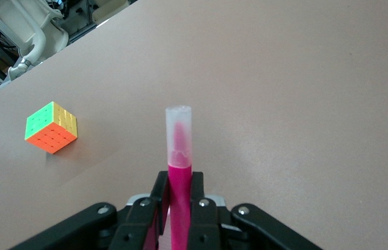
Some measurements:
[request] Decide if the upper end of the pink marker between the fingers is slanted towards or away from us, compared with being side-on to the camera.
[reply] towards
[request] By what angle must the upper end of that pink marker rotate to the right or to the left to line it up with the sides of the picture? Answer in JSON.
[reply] {"turn": "right", "degrees": 1}
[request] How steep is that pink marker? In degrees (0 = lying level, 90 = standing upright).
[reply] 43°
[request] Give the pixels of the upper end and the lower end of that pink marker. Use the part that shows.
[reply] (178, 105) and (180, 249)
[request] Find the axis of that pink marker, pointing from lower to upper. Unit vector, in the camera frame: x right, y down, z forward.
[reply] (0.00, -0.97, -0.25)
